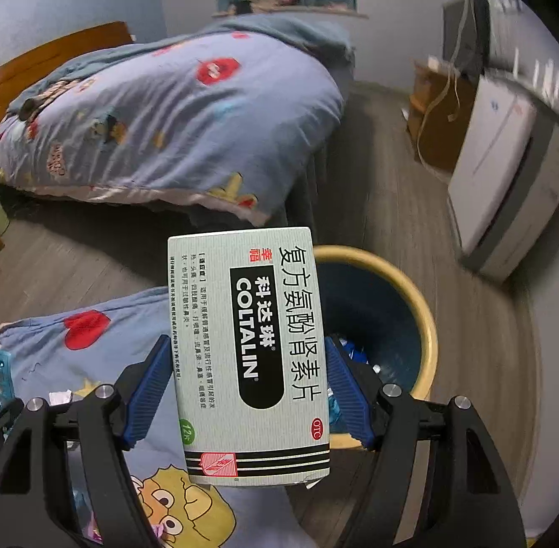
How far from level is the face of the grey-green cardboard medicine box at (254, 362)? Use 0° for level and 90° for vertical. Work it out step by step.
Normal (right, down, forward): (0.09, -0.22, -0.97)
Up: (0.01, -0.59, -0.80)
Result: 24 degrees
